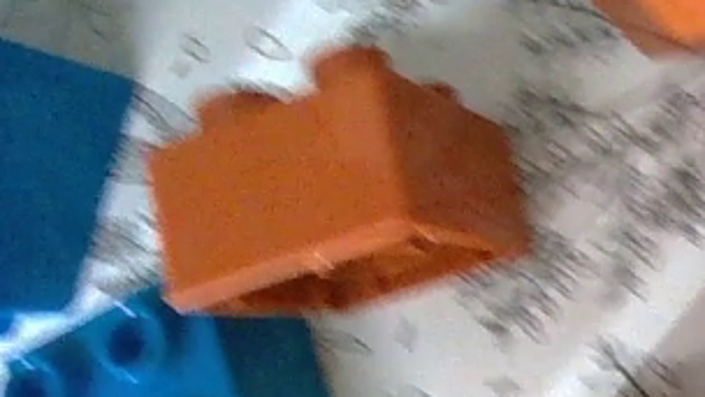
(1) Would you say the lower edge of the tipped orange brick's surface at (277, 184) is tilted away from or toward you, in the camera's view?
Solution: Toward me.
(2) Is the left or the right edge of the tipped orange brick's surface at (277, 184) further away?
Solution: The left edge.
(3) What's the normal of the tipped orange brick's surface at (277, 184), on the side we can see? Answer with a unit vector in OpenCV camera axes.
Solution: [-0.58, -0.16, -0.80]
